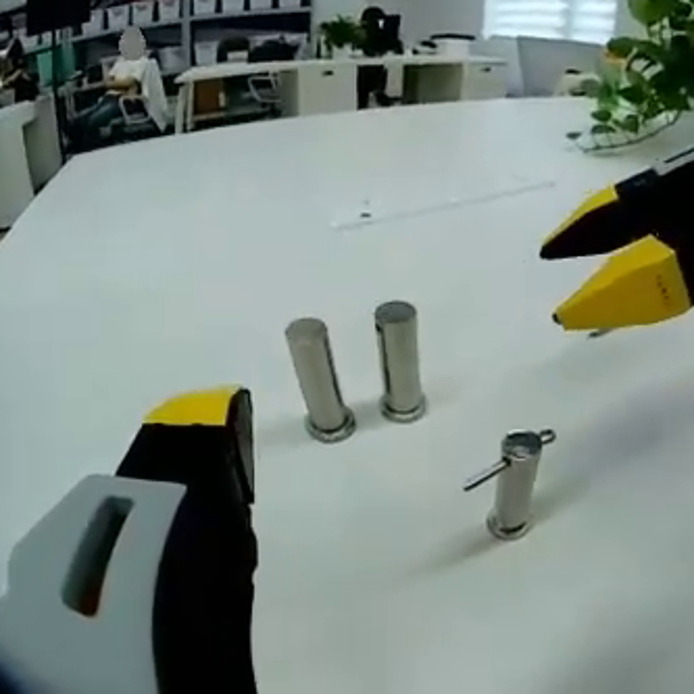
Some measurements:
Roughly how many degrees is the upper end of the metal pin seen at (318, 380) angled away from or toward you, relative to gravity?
2 degrees away.
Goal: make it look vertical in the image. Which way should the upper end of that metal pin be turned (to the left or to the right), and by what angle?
Turn it 15 degrees right.
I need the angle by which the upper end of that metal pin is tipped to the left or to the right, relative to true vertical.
1 degree left.
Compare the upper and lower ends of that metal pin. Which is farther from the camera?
Lower.
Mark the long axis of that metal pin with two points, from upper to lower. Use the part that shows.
(303, 318) and (335, 440)
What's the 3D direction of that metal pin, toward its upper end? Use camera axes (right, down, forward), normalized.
[-0.13, -0.78, -0.61]
